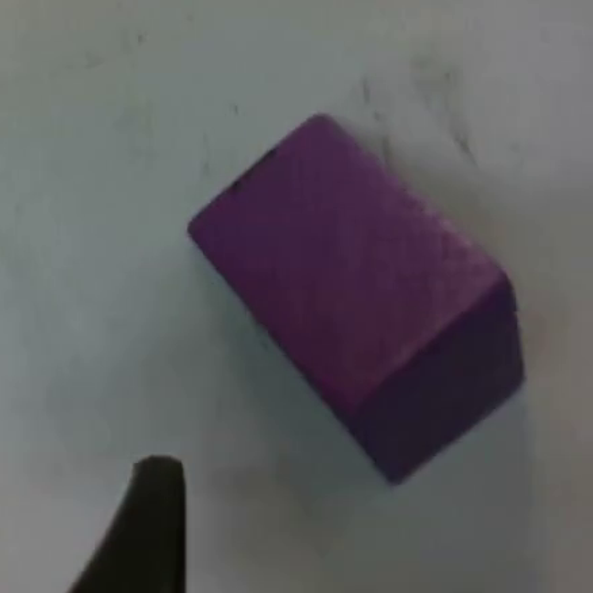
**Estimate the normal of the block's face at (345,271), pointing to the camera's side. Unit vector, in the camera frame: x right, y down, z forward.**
[-0.17, -0.37, -0.91]

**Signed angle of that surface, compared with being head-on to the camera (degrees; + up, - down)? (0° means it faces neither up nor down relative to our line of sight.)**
24

